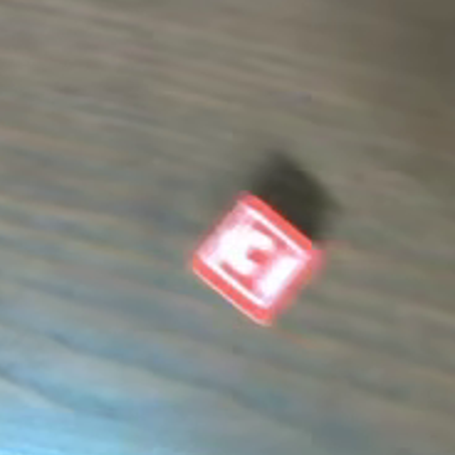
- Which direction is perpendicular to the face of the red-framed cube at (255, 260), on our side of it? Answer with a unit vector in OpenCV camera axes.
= (-0.05, -0.02, -1.00)
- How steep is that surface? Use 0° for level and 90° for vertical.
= 2 degrees
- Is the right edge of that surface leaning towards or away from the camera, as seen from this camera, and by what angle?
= towards by 1 degree
